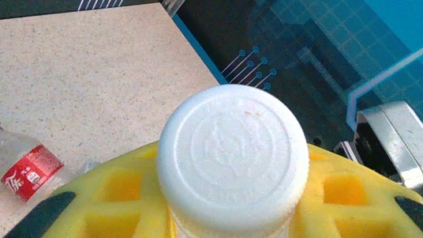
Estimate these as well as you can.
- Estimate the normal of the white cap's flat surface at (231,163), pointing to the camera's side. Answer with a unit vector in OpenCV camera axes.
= [-0.02, -0.41, -0.91]
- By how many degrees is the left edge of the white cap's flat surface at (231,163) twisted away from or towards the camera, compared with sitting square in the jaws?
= 2 deg towards
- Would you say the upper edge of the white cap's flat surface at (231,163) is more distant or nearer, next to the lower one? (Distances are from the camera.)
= more distant
